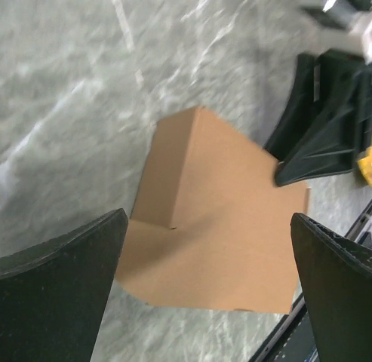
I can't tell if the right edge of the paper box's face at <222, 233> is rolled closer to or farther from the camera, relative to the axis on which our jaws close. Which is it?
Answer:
Farther.
